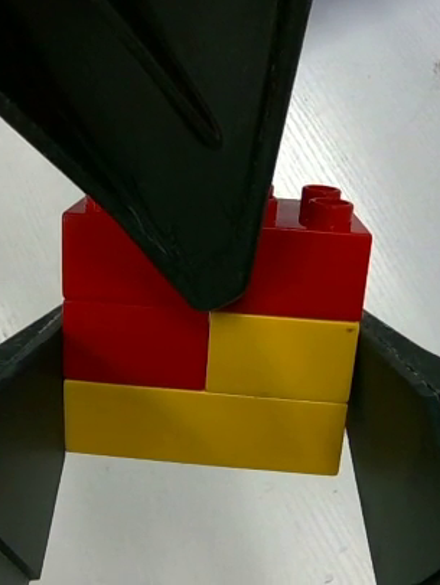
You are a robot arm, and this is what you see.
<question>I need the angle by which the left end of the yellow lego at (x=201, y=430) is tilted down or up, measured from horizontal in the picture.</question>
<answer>5 degrees up</answer>
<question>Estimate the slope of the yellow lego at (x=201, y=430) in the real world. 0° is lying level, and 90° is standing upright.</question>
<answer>3 degrees</answer>
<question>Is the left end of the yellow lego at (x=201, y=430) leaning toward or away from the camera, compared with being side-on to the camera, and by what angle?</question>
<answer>0 degrees</answer>
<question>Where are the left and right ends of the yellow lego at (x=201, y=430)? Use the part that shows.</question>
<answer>(x=60, y=416) and (x=345, y=443)</answer>
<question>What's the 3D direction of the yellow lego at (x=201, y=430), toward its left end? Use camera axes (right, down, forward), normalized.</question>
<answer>[-1.00, -0.08, -0.01]</answer>
